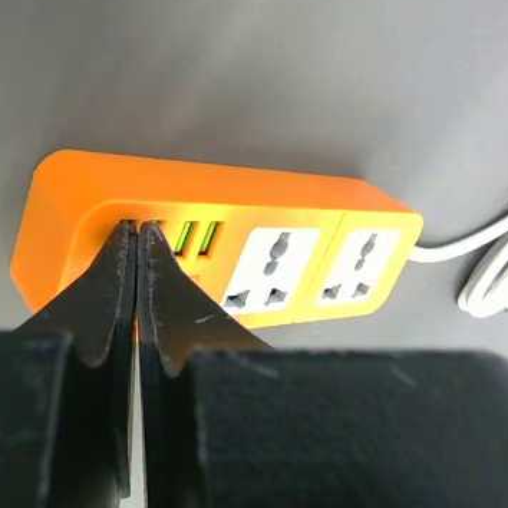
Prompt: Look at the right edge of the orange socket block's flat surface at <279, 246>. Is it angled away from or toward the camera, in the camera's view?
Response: away

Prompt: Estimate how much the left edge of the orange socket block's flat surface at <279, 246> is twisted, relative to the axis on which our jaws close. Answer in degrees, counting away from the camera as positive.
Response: -30

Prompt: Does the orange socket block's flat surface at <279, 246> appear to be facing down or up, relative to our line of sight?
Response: down

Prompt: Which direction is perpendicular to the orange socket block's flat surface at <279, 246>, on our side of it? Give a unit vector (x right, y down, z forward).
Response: [0.63, 0.50, -0.60]

